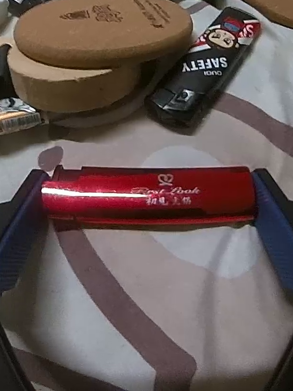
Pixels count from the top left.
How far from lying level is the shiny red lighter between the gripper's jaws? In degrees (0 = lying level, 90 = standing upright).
3 deg.
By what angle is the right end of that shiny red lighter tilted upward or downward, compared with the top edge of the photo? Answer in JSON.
{"direction": "up", "degrees": 1}
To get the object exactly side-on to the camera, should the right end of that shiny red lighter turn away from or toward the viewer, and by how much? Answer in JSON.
{"turn": "away", "degrees": 2}
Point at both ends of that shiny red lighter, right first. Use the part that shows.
x=256, y=192 and x=40, y=196
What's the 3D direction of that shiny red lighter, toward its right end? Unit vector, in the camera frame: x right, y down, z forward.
[1.00, -0.02, -0.03]
